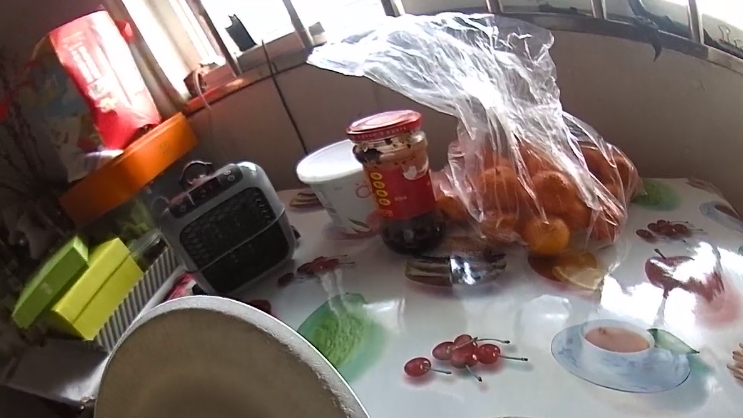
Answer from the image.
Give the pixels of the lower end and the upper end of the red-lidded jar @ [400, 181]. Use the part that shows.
[419, 251] and [379, 113]
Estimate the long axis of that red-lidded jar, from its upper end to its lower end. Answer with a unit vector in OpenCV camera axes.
x=0.27, y=0.86, z=0.43
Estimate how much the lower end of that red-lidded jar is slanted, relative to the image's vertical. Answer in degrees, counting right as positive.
16
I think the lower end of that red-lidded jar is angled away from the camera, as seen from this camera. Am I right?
yes
